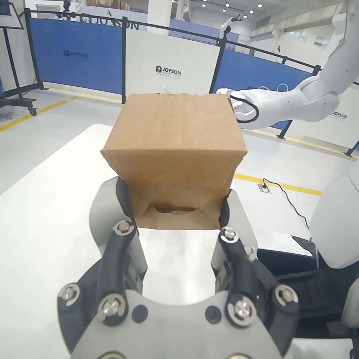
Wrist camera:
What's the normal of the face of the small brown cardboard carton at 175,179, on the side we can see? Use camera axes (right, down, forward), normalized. (-0.04, 0.73, -0.68)
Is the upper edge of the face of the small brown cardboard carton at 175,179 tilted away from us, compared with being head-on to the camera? no
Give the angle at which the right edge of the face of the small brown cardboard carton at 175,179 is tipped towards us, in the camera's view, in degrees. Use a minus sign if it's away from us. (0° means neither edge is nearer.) 5
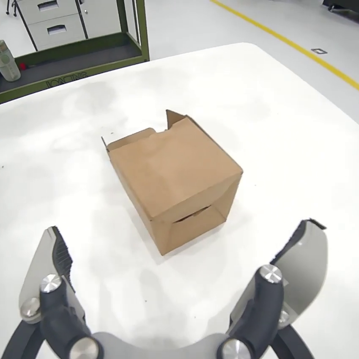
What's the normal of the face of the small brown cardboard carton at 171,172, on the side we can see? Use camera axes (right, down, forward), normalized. (-0.06, -0.59, -0.80)
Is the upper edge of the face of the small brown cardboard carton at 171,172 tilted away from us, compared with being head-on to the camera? yes
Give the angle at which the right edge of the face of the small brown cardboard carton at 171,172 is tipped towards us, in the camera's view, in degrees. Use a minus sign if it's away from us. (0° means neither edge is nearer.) 7
